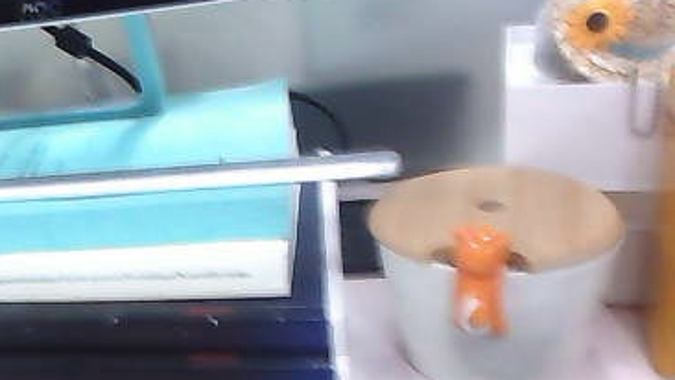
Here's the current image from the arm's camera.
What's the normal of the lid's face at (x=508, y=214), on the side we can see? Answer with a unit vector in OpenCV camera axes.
x=-0.04, y=-0.89, z=-0.46

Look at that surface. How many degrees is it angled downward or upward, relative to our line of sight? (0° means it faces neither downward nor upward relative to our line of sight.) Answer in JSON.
{"direction": "up", "degrees": 61}

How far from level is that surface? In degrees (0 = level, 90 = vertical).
4 deg

